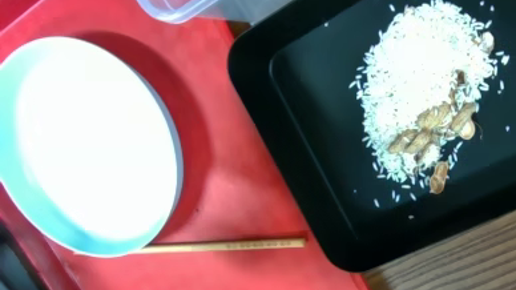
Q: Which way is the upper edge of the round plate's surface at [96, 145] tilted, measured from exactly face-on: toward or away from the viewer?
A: Toward the viewer
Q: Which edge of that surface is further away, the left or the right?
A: The left edge
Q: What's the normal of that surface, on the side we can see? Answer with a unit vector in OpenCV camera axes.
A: (-0.51, 0.15, -0.85)
